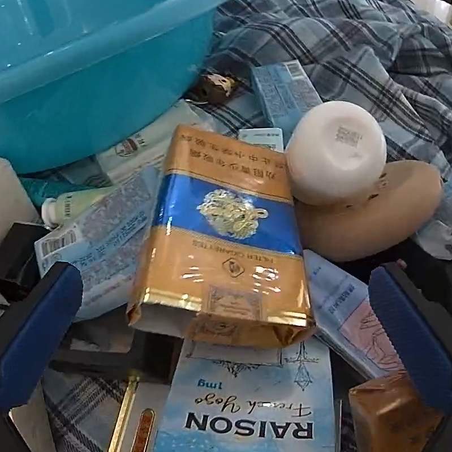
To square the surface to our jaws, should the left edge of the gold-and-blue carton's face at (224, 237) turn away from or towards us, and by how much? turn it 18° away from us
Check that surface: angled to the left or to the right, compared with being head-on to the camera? right
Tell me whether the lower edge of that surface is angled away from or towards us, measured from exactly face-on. towards
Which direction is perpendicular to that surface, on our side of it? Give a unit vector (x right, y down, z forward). [0.33, -0.59, -0.74]
